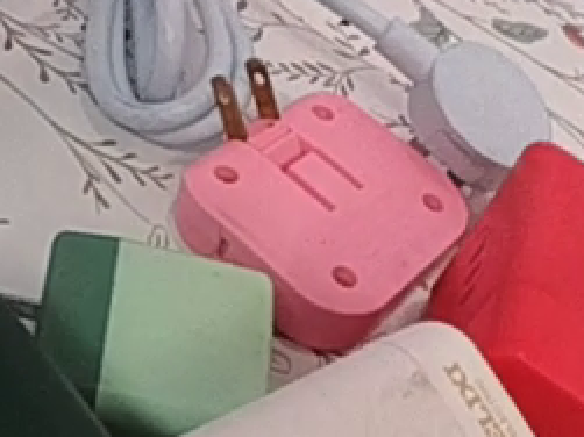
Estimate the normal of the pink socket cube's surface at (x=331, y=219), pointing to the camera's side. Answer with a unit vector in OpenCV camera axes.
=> (0.26, -0.65, -0.72)
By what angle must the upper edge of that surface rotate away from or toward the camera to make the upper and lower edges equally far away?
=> turn it 43° toward the camera
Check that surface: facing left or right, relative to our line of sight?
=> right
